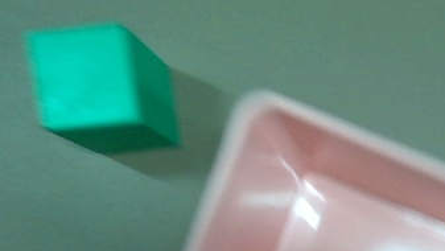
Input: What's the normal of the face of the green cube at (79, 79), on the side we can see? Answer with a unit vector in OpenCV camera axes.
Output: [-0.33, -0.23, -0.92]
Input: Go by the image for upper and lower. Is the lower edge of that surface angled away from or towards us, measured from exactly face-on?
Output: towards us
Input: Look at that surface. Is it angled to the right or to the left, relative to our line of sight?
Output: to the left
